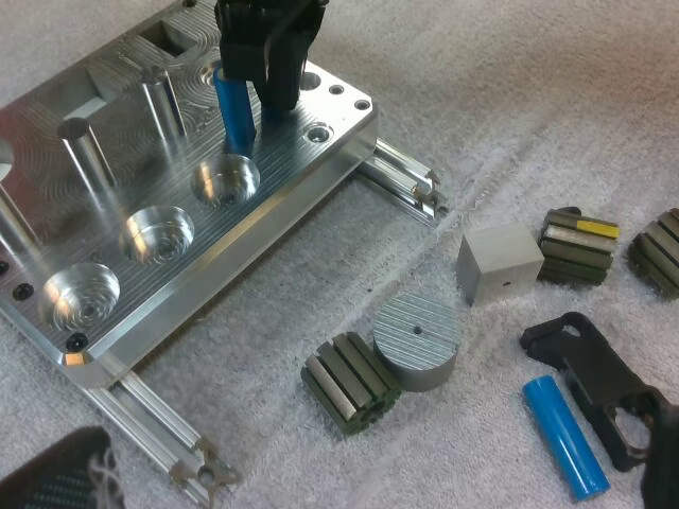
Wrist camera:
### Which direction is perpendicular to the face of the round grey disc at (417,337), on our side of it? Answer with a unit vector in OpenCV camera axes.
x=0.01, y=-0.58, z=-0.81

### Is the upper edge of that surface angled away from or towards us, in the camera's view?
away from us

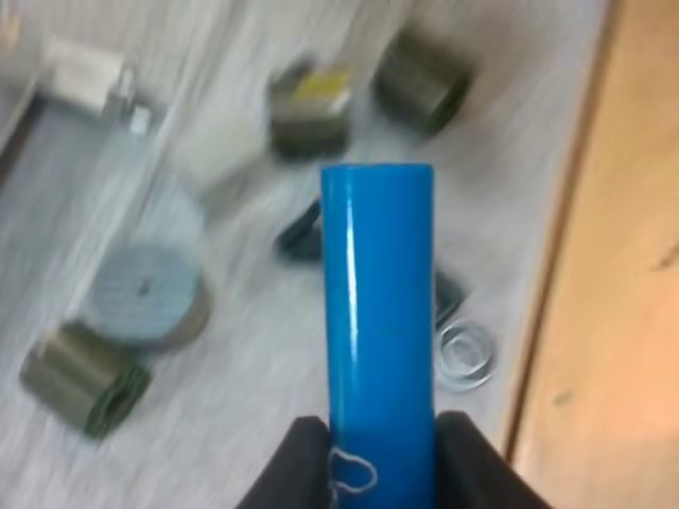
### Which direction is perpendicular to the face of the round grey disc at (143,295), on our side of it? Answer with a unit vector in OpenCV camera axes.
x=-0.05, y=-0.35, z=-0.93

